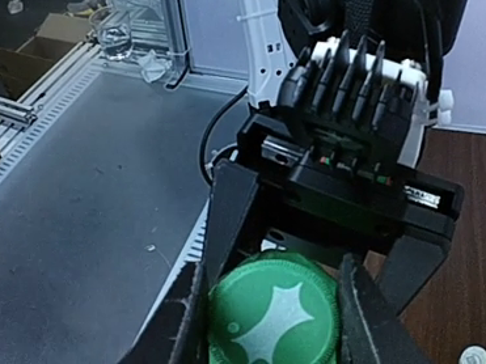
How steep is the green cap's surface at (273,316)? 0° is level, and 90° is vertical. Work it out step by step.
Normal (right, down, forward): [-0.22, -0.25, -0.94]
Up: [-0.08, -0.65, -0.76]
Result: 27 degrees
